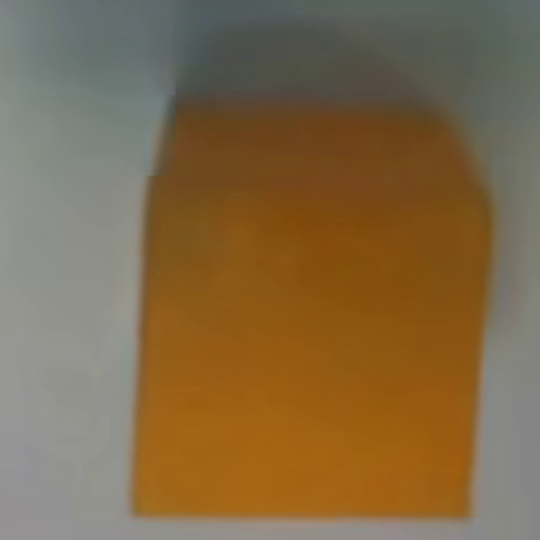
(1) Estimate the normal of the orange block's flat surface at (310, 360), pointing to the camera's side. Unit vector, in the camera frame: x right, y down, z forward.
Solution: [0.08, 0.34, -0.94]
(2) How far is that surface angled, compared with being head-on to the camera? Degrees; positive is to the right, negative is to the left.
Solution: 6
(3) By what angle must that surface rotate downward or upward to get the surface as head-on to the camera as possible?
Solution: Turn it 23 deg up.
